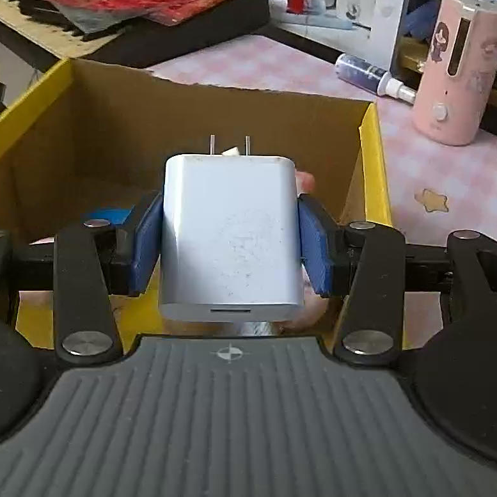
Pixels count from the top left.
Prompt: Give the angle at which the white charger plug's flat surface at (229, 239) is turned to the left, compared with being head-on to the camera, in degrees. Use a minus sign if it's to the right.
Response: -2

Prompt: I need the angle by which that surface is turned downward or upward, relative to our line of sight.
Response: Upward by 18°

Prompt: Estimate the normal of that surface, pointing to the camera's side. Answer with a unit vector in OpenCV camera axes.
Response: x=0.08, y=-0.29, z=-0.95

